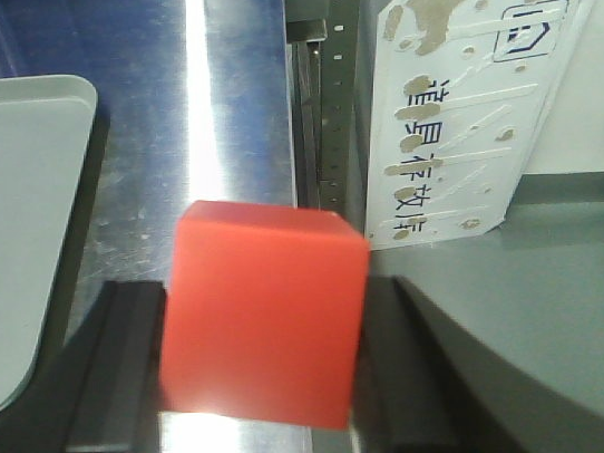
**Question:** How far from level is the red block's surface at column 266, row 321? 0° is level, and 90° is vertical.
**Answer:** 43 degrees

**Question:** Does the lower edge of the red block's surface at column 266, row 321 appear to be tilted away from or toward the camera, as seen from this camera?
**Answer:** away from the camera

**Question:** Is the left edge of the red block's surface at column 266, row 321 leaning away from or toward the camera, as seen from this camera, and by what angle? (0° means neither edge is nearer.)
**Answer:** toward the camera by 2 degrees

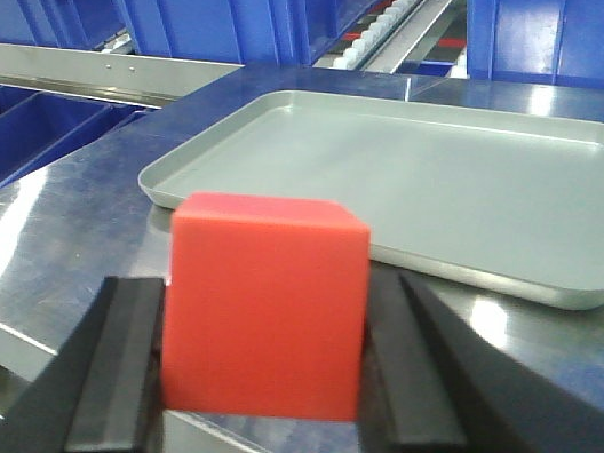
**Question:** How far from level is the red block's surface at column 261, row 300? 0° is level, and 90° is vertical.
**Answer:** 76 degrees

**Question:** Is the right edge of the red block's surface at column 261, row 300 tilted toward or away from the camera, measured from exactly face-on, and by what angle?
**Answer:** away from the camera by 3 degrees

